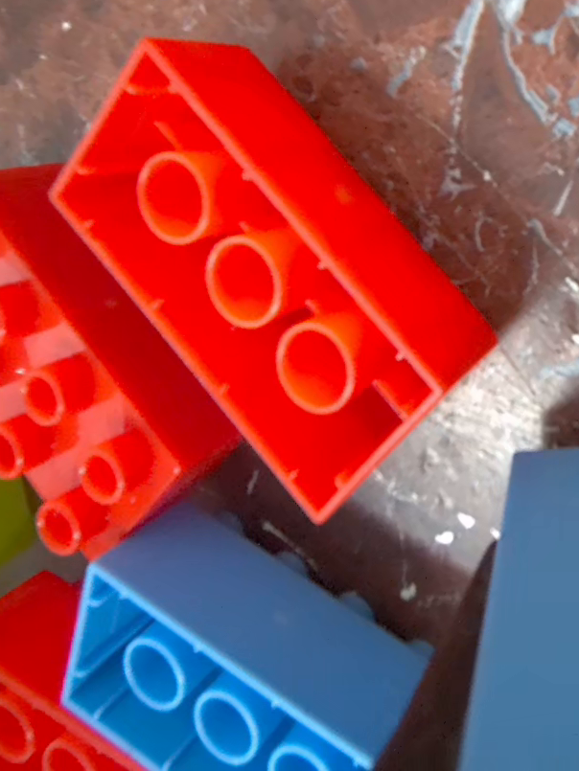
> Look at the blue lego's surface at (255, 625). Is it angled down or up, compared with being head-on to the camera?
up
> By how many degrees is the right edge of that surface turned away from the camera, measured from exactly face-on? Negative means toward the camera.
6
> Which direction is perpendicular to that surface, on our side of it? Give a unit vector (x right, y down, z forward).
[0.14, -0.77, -0.62]
